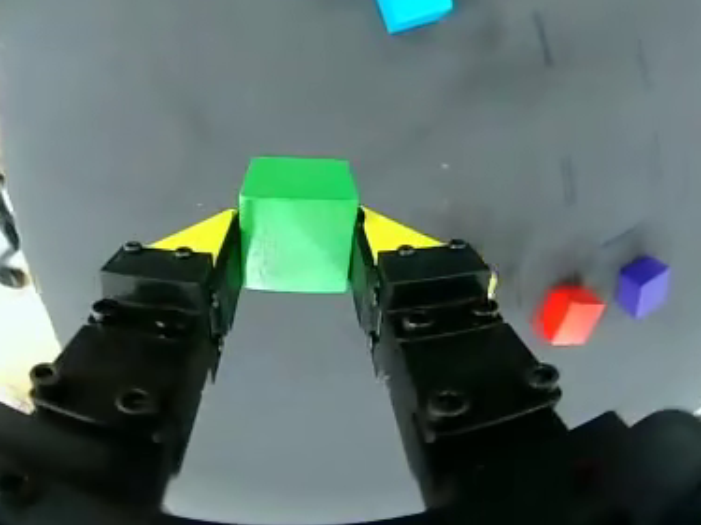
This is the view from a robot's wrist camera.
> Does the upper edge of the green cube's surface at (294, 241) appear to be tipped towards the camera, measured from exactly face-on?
yes
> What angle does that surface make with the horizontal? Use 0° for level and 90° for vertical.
13 degrees
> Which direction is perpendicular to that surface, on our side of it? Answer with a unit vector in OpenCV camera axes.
x=0.08, y=0.59, z=-0.80
